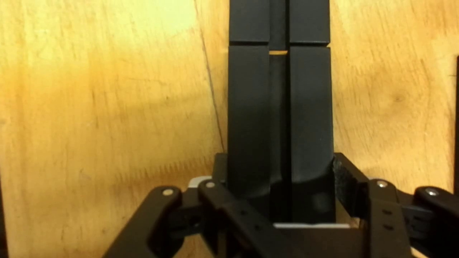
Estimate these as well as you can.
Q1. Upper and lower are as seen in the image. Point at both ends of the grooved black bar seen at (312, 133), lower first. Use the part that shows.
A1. (313, 223) and (310, 44)

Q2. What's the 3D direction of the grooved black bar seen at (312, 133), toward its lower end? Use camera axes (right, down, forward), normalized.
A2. (-0.02, 0.99, -0.11)

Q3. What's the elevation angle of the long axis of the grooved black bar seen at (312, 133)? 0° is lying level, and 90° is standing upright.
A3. 1 deg

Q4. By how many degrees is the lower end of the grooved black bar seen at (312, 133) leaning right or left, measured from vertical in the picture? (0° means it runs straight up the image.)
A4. 1 deg right

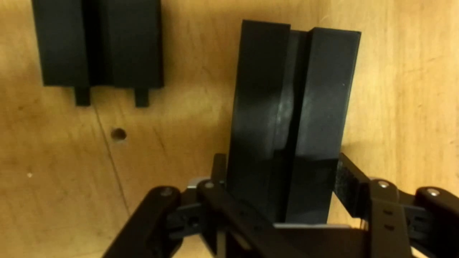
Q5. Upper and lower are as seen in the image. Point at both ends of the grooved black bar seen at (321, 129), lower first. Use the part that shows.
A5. (306, 226) and (336, 28)

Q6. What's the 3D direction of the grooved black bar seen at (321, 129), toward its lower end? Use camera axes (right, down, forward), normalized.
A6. (-0.07, 0.97, 0.22)

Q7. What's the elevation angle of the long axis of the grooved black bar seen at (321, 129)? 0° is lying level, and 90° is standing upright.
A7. 0 deg

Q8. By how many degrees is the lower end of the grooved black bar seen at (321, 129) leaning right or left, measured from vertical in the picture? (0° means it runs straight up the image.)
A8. 9 deg left

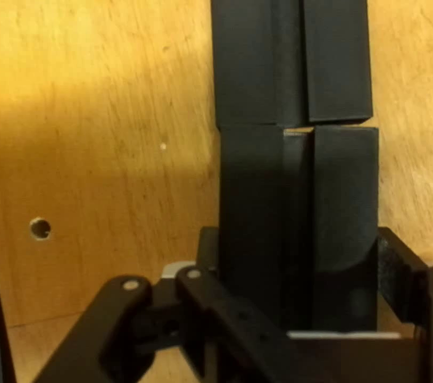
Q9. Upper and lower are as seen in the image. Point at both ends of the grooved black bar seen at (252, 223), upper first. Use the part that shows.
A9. (249, 126) and (254, 324)

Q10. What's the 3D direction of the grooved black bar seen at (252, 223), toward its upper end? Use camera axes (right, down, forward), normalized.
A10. (-0.03, -1.00, -0.03)

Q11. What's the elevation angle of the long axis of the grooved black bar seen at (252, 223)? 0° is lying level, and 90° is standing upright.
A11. 3 deg

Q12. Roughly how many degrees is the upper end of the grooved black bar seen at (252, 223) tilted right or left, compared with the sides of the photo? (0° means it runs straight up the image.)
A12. 1 deg left

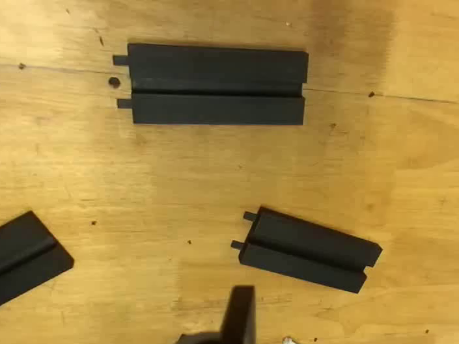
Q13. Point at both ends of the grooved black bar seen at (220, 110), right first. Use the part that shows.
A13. (304, 112) and (132, 108)

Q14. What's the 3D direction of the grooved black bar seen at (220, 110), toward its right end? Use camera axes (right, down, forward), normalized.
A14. (0.99, -0.02, 0.13)

